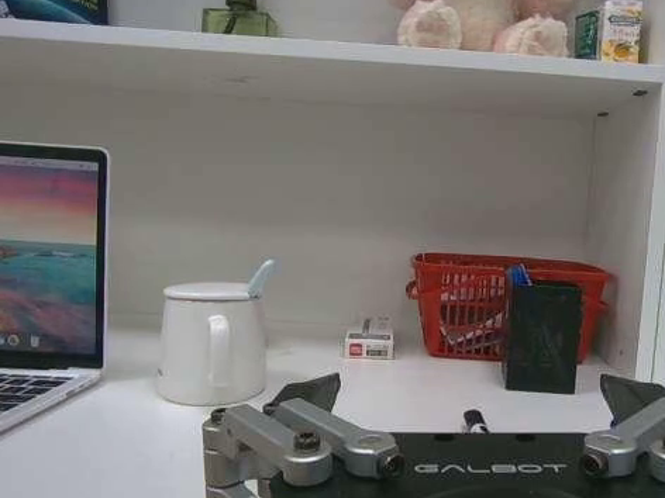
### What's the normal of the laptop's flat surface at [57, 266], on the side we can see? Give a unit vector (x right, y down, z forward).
(-0.17, 0.06, -0.98)

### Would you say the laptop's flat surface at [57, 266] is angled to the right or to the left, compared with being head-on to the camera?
Left.

